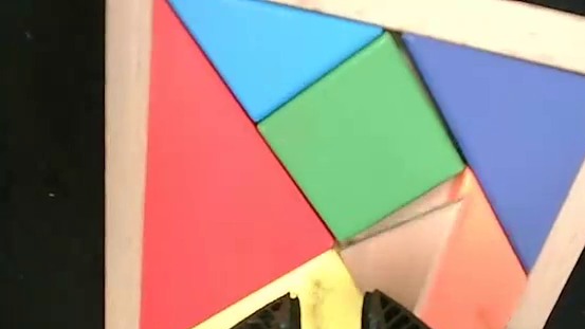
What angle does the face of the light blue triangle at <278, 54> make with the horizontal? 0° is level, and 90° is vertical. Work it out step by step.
Normal (right, down, forward): x=-0.08, y=0.22, z=-0.97
Up: x=-0.08, y=0.24, z=-0.97
Result: 1°.
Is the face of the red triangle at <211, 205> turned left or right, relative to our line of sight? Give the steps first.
Normal (right, down, forward): x=-0.09, y=0.24, z=-0.97
Result: Left.
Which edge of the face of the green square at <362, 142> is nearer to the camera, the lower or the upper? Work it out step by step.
Normal (right, down, forward): x=-0.09, y=0.23, z=-0.97
Result: Upper.
